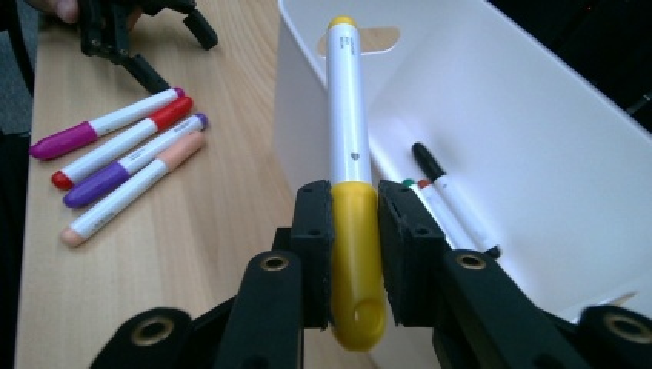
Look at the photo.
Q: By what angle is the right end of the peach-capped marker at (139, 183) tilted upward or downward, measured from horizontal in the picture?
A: 39 degrees upward
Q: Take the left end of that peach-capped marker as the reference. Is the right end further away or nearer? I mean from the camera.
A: further away
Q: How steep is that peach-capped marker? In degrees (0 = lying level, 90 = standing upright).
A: 1 degree
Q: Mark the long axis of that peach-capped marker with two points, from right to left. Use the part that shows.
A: (201, 133) and (65, 243)
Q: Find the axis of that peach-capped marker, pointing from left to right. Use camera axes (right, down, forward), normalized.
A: [0.48, -0.65, 0.60]
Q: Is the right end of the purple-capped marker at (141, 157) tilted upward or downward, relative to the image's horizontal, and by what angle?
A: 34 degrees upward
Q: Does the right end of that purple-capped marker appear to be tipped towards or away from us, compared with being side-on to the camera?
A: away from us
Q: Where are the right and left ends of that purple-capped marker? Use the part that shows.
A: (204, 114) and (68, 206)
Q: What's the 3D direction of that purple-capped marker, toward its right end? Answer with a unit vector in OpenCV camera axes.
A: [0.54, -0.62, 0.56]
